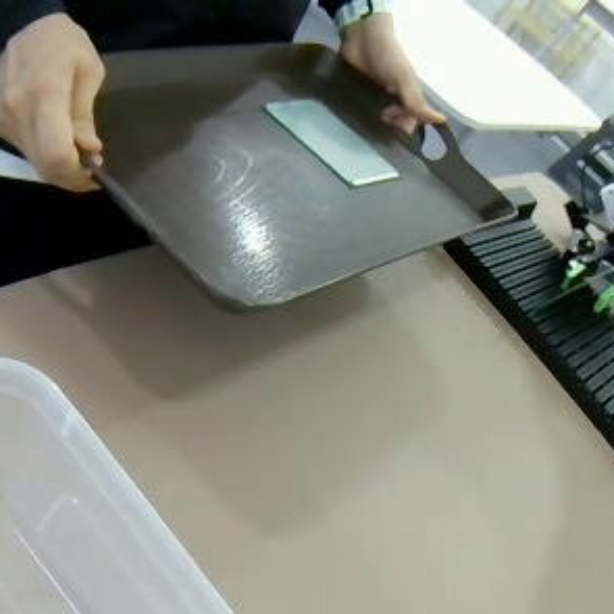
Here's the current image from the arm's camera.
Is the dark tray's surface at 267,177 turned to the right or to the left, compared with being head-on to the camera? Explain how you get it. Normal (right, down, forward): [0.47, -0.64, -0.61]
Result: To the right.
